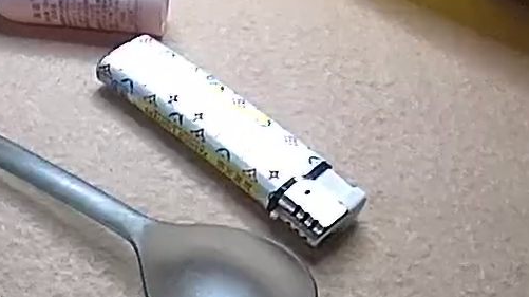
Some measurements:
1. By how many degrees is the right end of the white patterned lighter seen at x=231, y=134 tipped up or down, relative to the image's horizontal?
37 degrees down
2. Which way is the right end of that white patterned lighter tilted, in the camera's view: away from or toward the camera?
toward
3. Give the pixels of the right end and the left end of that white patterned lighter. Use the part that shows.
x=347, y=230 and x=108, y=47
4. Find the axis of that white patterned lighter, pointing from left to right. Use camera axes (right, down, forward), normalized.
x=0.75, y=0.58, z=-0.32
